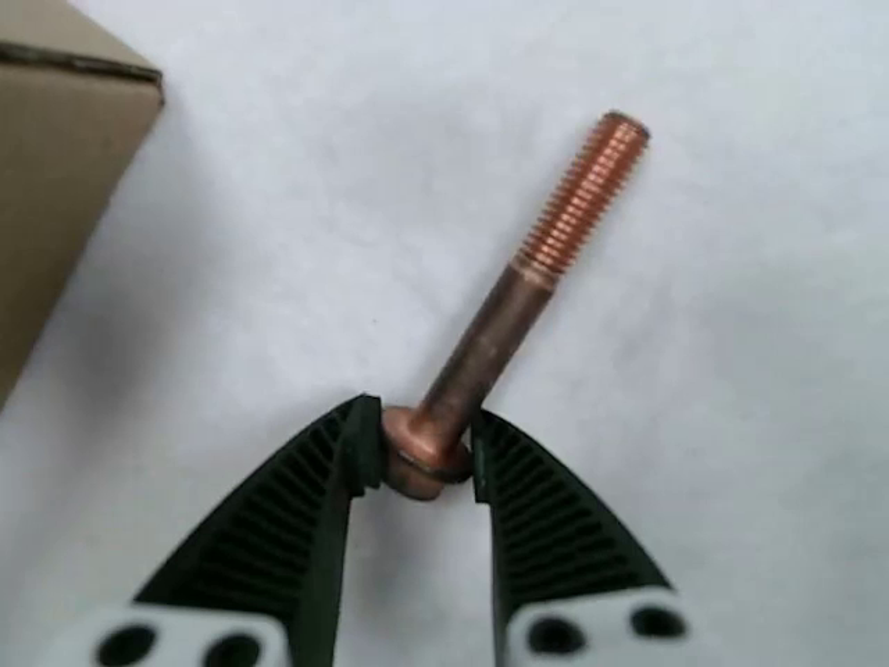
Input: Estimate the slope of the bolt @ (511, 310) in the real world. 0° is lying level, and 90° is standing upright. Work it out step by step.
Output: Ends: upper (632, 117); lower (398, 491)
Axis, lower to upper (right, down, forward): [0.51, -0.84, -0.21]
Up: [-0.08, 0.28, -0.96]
Result: 4 degrees.
